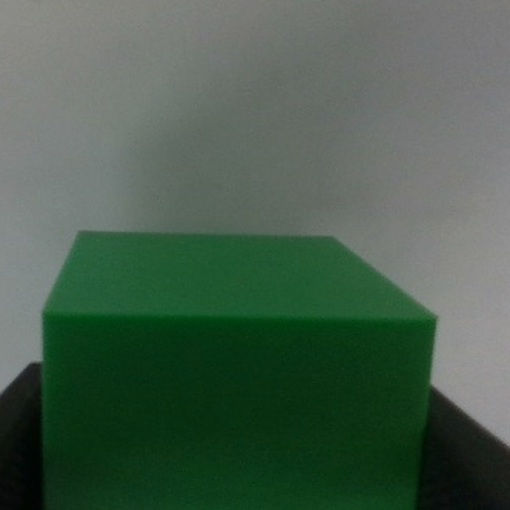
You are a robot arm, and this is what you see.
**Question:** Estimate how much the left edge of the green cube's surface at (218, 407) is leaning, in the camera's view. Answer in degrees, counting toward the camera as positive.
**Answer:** 8

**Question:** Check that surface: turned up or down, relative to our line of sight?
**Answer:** down

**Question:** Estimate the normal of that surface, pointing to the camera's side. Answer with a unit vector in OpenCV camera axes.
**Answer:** x=0.18, y=0.19, z=-0.97

